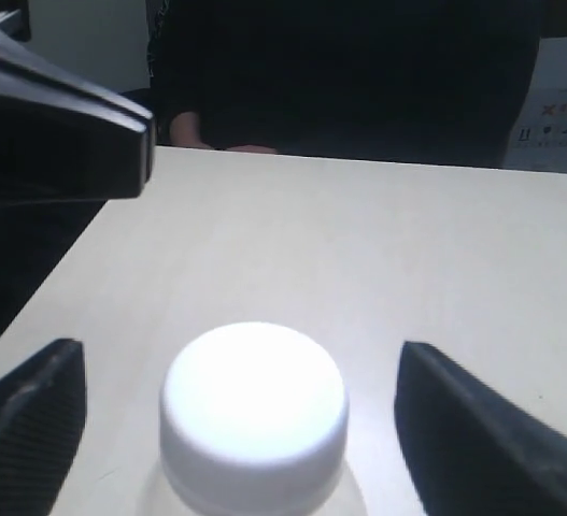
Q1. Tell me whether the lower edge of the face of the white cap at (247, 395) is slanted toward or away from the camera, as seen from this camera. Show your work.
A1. Normal (right, down, forward): x=0.07, y=-0.84, z=-0.54
Result: toward

